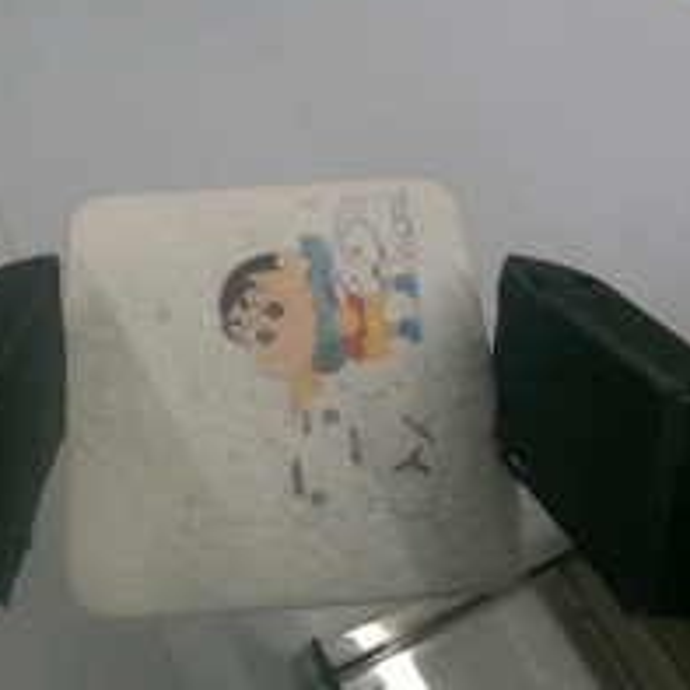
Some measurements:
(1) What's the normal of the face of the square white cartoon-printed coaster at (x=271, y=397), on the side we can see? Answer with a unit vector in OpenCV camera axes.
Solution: (0.13, -0.28, -0.95)
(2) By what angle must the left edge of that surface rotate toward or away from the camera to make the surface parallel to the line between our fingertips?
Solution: turn it 2 degrees toward the camera
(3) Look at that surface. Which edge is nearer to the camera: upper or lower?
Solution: the lower edge
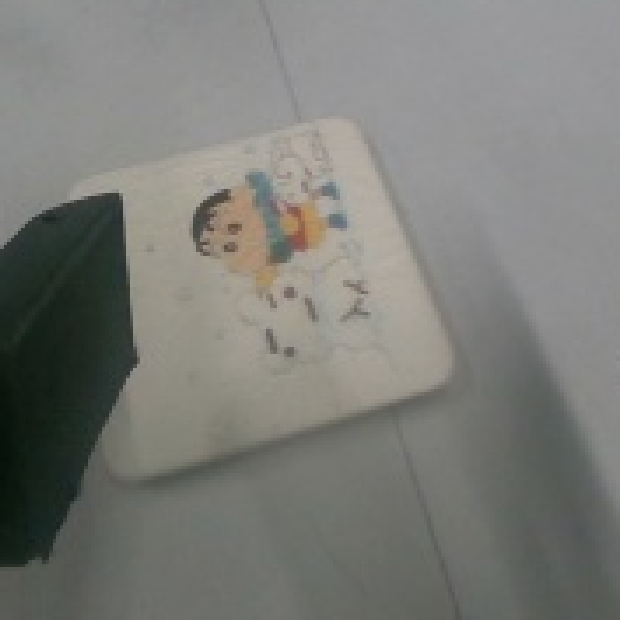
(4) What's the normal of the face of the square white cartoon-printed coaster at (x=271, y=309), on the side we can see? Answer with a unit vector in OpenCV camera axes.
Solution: (-0.05, -0.39, -0.92)
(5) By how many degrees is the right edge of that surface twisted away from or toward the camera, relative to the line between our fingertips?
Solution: 3 degrees toward the camera
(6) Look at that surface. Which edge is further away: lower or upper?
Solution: the upper edge
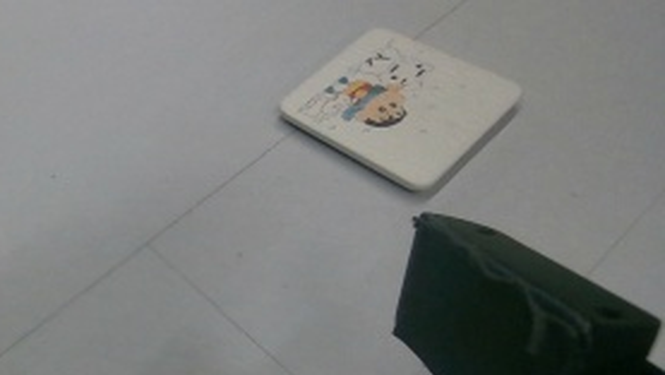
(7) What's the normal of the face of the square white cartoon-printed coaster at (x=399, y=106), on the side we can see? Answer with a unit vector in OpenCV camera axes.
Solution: (0.14, -0.62, -0.77)
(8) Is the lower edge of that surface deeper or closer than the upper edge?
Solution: closer
